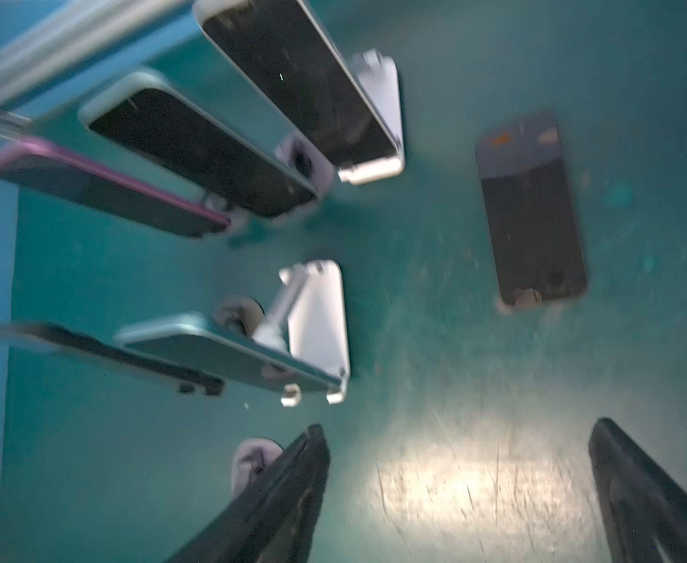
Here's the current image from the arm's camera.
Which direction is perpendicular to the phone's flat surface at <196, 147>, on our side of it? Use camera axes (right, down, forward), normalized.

[0.05, 0.93, -0.38]

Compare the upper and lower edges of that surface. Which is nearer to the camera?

Upper.

